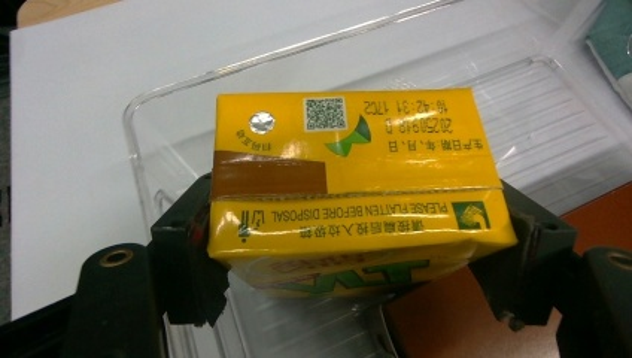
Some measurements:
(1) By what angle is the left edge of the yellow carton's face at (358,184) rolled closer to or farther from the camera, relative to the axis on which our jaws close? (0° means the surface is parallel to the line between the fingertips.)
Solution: closer by 1 degree
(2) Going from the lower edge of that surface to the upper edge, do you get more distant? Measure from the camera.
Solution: yes
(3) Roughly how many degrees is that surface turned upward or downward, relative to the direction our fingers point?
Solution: up by 39 degrees
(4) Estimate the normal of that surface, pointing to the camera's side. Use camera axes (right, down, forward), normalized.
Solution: x=0.01, y=-0.36, z=-0.93
